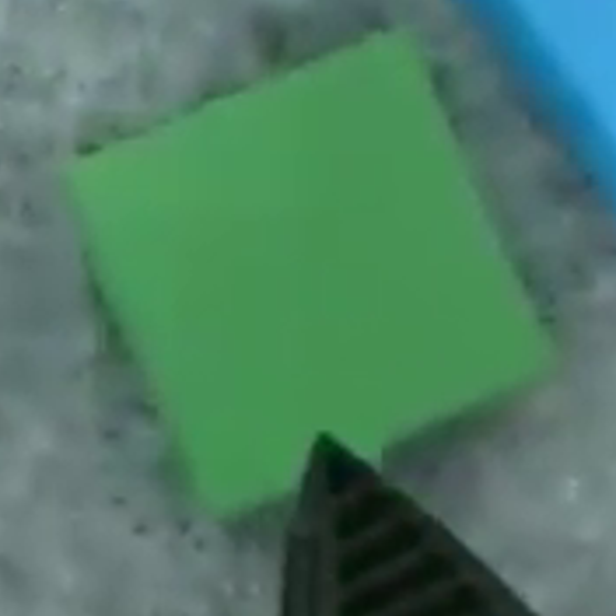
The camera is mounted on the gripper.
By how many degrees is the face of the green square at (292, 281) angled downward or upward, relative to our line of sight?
6° upward

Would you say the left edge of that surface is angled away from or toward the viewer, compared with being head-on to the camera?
toward the viewer

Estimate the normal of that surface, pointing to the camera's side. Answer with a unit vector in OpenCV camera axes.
[0.23, -0.08, -0.97]

